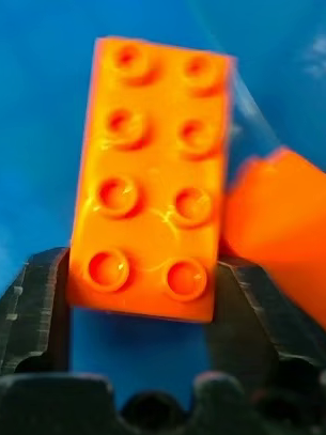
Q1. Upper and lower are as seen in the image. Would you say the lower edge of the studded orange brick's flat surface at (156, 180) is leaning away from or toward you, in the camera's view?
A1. Toward.

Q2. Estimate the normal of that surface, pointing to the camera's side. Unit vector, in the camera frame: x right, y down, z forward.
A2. [0.05, -0.22, -0.97]

